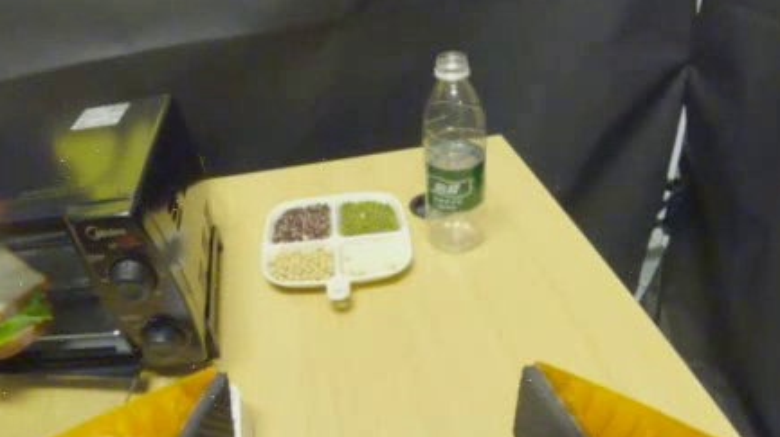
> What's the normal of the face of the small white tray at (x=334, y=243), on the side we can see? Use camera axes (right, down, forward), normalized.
x=-0.09, y=-0.78, z=-0.62
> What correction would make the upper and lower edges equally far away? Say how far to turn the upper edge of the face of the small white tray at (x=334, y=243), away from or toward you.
Turn it 49 deg toward me.
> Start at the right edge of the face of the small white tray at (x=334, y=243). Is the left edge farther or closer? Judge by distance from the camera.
Farther.
